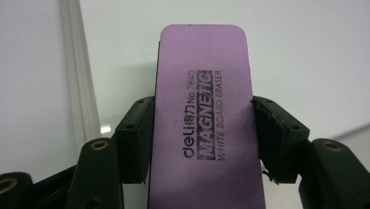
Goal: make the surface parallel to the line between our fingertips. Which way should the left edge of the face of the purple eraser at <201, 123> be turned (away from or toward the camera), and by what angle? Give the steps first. Normal (right, down, forward): x=0.02, y=-0.34, z=-0.94
Line between the fingertips: x=1.00, y=0.00, z=0.00
Result: Turn it away from the camera by 1 degree.
